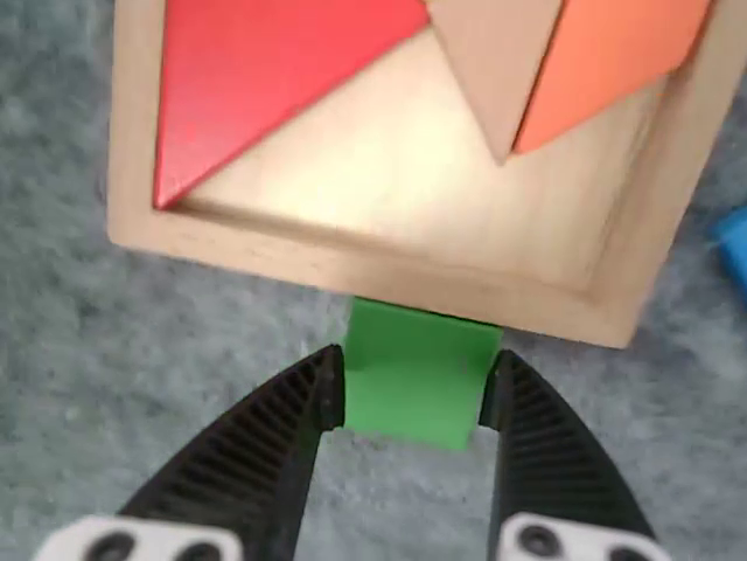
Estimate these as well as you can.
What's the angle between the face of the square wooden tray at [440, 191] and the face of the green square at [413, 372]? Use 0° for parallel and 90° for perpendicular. 3 deg
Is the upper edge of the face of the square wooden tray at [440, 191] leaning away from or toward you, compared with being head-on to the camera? Toward me
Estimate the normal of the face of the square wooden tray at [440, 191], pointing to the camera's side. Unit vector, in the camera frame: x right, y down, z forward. (-0.04, 0.33, -0.94)
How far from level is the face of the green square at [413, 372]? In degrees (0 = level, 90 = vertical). 3 deg
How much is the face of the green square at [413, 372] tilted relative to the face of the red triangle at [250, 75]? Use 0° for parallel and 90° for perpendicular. 3 deg
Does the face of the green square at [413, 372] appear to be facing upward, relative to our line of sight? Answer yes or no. No
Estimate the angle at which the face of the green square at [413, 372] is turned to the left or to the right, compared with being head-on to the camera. To the left by 1 deg
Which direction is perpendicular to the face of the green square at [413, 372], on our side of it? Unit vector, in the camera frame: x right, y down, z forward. (-0.08, 0.36, -0.93)
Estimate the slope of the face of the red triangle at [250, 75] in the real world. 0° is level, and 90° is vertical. 1 deg
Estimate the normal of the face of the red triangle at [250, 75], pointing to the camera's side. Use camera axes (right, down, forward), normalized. (-0.04, 0.34, -0.94)
